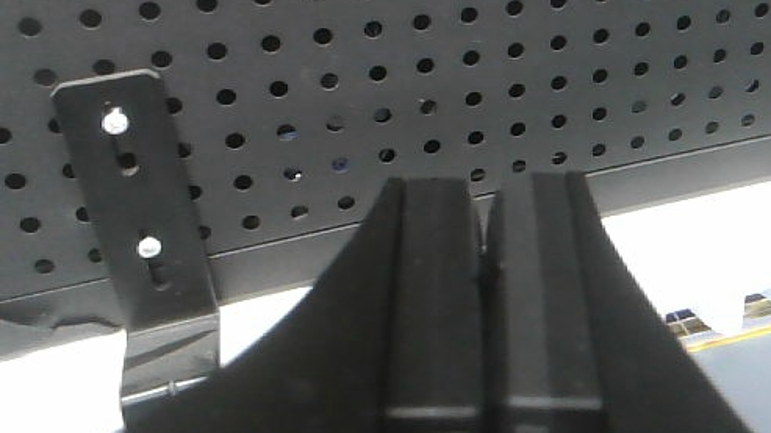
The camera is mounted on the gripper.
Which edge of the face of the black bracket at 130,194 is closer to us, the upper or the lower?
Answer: The upper edge
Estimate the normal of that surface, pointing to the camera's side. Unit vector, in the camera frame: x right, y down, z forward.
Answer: [0.14, 0.55, -0.83]
